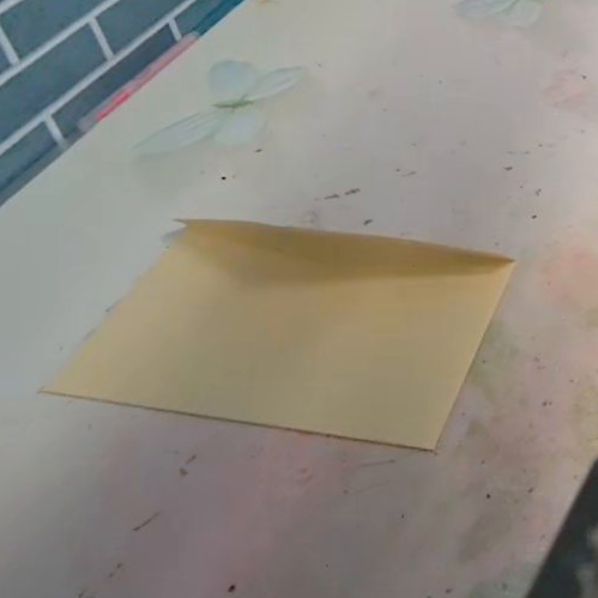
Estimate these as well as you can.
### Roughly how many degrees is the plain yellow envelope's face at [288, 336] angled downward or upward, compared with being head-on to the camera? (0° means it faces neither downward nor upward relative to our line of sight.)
Up by 42°

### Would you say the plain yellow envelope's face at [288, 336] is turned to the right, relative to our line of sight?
Nope

